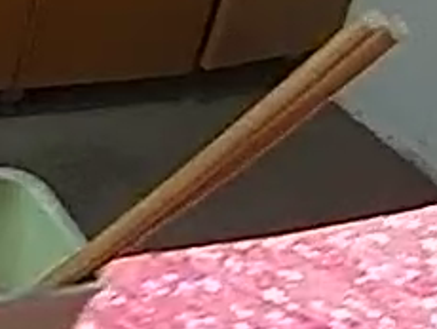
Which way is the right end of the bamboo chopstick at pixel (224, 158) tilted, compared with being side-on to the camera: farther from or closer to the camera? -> Closer
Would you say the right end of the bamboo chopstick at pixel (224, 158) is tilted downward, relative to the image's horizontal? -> No
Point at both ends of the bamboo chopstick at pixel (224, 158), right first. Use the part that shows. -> (393, 17) and (47, 289)
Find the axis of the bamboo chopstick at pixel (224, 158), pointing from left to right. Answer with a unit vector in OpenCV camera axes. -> [0.74, -0.55, -0.39]
